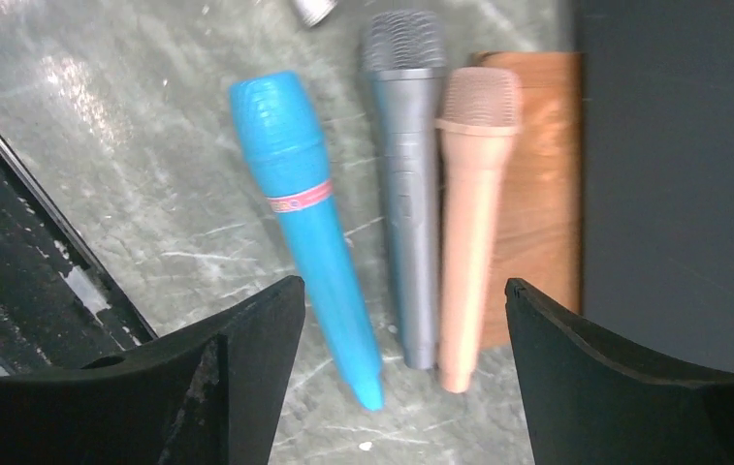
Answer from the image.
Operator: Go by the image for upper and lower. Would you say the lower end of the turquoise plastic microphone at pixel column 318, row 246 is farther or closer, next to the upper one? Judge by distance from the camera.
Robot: Farther.
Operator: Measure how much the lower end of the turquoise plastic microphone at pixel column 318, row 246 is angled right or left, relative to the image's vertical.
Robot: Right by 19 degrees.
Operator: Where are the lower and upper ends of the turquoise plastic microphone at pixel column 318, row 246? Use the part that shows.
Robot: column 376, row 410 and column 259, row 77
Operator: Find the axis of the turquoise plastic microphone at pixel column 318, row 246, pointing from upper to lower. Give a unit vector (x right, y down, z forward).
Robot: x=0.25, y=0.87, z=0.42
